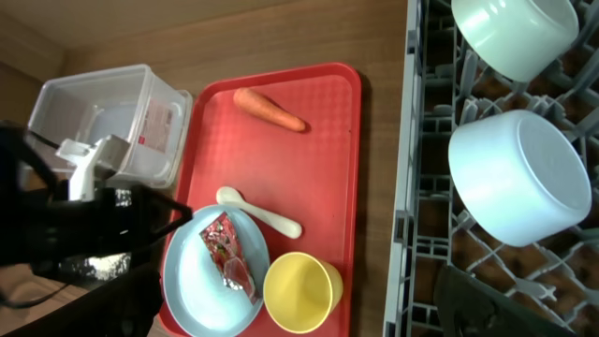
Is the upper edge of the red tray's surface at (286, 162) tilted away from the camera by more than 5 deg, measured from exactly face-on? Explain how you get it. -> Normal (right, down, forward): x=-0.40, y=-0.26, z=-0.88
Result: Yep
